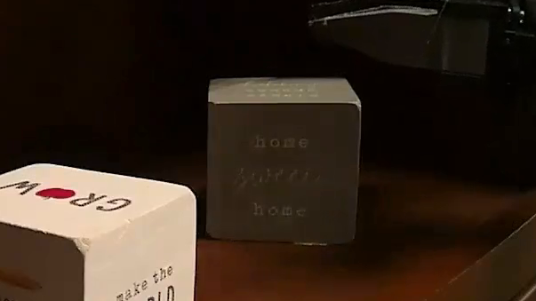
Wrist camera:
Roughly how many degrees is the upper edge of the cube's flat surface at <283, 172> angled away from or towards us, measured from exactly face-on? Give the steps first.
Normal (right, down, forward): (0.05, 0.28, -0.96)
Result: 17 degrees towards us
